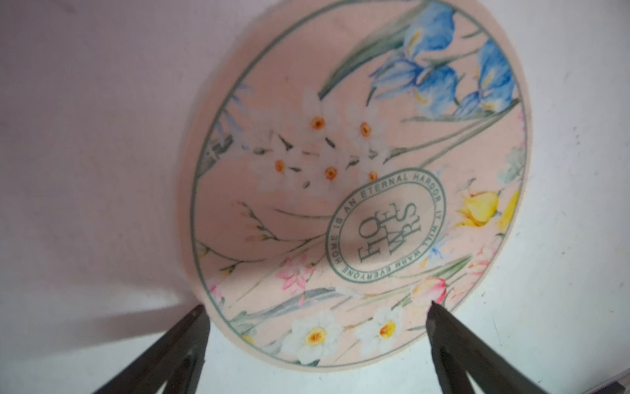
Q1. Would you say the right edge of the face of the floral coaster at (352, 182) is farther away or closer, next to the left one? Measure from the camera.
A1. farther away

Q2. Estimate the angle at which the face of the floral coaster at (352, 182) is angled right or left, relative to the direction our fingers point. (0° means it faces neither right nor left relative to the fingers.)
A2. right by 16 degrees

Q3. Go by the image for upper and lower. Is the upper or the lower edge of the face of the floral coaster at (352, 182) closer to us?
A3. upper

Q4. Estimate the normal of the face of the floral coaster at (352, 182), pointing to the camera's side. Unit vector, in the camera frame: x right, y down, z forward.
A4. [0.27, 0.35, -0.90]

